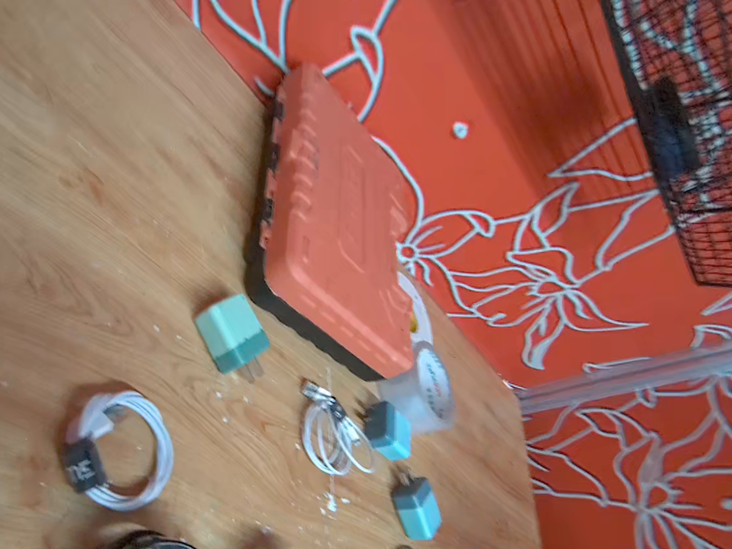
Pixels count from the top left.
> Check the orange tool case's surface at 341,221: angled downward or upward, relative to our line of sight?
Up.
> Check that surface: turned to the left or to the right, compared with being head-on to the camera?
Right.
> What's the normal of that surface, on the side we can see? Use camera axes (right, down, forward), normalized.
[0.82, -0.37, -0.43]
